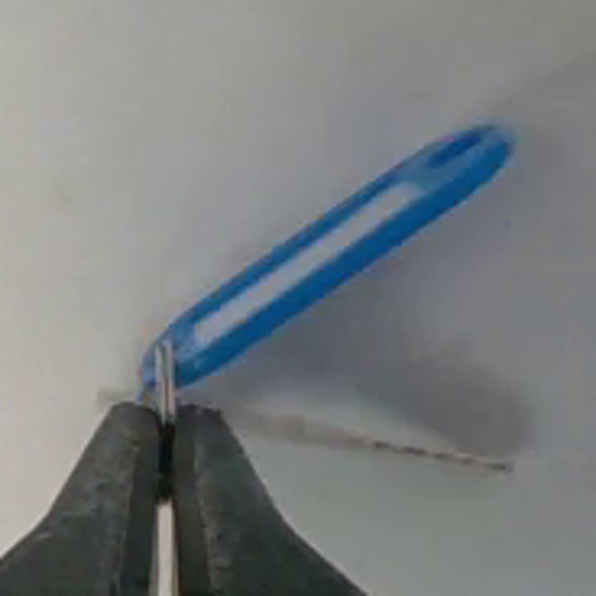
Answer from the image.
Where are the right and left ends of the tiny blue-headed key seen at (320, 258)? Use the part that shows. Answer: (506, 129) and (138, 384)
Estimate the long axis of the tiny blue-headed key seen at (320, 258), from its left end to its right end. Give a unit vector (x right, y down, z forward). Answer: (0.82, -0.57, -0.05)
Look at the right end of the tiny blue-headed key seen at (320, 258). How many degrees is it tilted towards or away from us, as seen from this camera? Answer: towards by 1°
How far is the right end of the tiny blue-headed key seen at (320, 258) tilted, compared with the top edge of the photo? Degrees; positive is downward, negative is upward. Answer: -35
